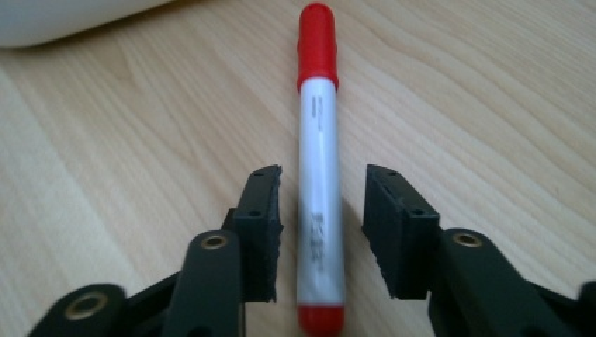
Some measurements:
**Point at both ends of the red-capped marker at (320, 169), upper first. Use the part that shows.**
(315, 3) and (324, 336)

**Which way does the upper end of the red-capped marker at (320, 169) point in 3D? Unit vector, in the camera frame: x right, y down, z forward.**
[0.00, -0.94, 0.35]

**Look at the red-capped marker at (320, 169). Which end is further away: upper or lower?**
Upper.

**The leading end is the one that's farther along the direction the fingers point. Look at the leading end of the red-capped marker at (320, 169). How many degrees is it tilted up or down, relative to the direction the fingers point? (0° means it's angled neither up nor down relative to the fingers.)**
52° up.

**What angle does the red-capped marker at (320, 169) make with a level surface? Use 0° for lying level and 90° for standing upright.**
3°.

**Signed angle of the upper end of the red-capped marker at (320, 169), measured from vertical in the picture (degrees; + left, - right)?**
1

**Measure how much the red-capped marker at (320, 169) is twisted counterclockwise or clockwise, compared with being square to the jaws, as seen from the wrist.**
0°.

